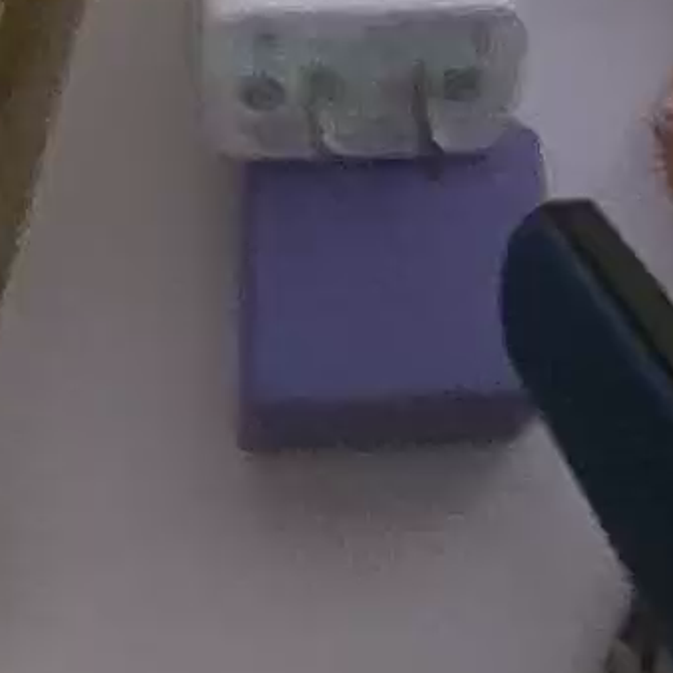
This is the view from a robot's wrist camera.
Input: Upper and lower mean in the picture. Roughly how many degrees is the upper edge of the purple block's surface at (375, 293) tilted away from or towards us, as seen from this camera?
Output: 14 degrees away
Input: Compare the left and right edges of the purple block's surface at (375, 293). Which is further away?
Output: right
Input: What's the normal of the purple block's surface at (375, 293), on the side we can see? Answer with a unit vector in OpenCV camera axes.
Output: [0.11, -0.21, -0.97]
